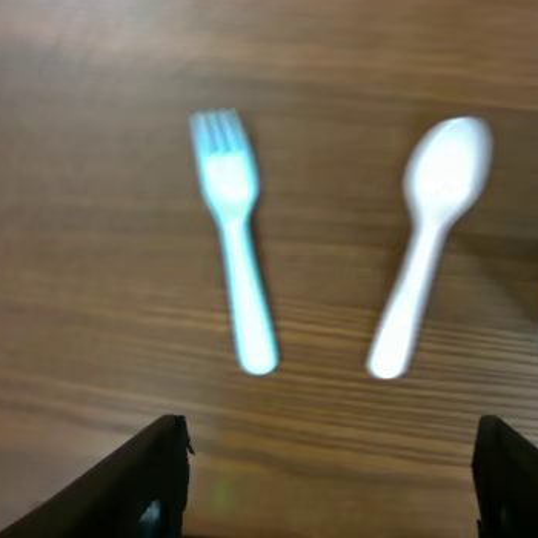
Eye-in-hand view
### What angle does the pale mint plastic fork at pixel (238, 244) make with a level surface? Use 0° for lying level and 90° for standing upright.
0°.

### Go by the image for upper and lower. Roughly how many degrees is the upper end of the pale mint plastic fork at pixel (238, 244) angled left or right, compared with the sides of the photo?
10° left.

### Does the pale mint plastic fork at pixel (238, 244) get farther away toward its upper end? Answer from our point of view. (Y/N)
N

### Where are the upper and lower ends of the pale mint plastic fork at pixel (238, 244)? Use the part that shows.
(215, 110) and (260, 374)

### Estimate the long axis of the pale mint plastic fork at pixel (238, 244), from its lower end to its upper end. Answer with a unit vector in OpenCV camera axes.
(-0.13, -0.88, -0.46)

